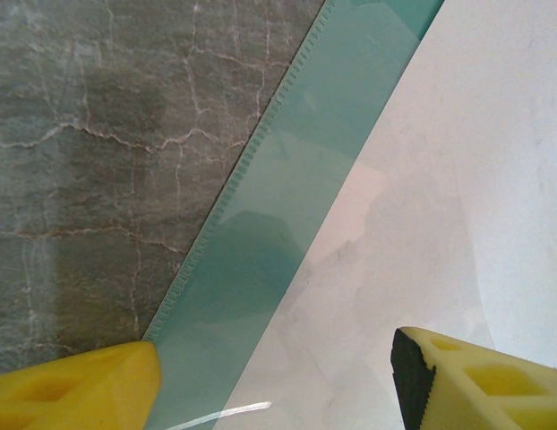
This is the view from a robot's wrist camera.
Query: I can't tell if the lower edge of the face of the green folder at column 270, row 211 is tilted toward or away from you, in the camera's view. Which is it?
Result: away from me
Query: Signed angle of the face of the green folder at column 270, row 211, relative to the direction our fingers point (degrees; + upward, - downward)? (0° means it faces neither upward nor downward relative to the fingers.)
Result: 12
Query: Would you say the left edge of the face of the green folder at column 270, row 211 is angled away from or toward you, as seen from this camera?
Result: toward me
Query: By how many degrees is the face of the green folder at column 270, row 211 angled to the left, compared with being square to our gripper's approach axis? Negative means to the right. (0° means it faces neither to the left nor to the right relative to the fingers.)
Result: -26
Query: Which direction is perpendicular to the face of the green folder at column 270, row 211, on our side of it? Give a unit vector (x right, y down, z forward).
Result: x=0.44, y=0.21, z=-0.87
